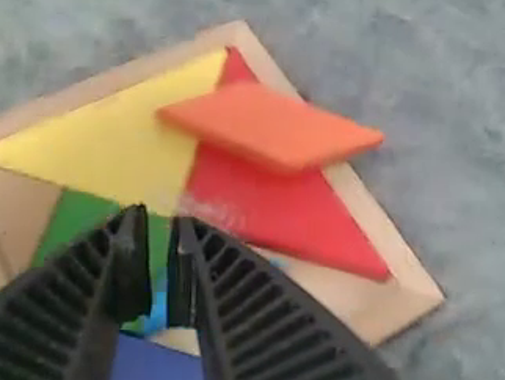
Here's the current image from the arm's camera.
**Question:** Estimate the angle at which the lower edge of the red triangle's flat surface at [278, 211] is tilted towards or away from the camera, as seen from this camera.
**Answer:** 19 deg towards

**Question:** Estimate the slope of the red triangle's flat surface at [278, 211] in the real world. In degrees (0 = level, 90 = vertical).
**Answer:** 2 deg

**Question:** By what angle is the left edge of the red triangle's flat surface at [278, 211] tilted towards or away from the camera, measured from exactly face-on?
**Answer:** 11 deg towards

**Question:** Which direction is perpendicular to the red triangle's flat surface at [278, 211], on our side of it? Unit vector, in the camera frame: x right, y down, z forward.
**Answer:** [0.15, -0.35, -0.93]

